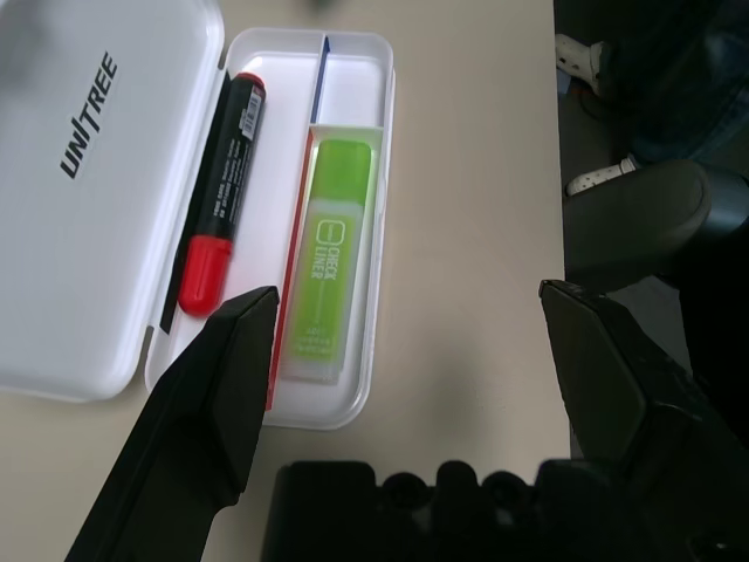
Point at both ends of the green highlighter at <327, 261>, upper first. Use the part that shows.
<346, 139> and <308, 381>
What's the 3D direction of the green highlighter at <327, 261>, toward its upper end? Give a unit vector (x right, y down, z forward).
x=0.11, y=-0.93, z=0.36
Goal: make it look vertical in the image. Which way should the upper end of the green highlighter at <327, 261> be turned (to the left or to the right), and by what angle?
Turn it to the left by 9 degrees.
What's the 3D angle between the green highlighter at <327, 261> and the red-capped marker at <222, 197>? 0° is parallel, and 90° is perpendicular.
1 degree.
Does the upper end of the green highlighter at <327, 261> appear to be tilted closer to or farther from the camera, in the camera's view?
Farther from the camera.
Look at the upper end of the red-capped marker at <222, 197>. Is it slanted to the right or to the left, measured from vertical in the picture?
To the right.
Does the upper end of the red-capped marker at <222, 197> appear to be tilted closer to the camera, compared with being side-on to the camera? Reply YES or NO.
NO
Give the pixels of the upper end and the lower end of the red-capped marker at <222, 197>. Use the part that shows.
<252, 74> and <195, 315>
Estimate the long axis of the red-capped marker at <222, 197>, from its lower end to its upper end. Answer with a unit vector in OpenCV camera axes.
x=0.09, y=-0.93, z=0.35
